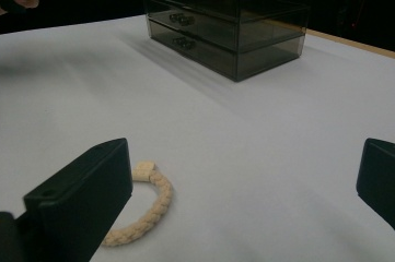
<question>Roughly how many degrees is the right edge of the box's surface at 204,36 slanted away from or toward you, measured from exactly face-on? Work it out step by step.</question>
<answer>Normal (right, down, forward): [-0.82, 0.37, -0.44]
Result: 55° toward</answer>
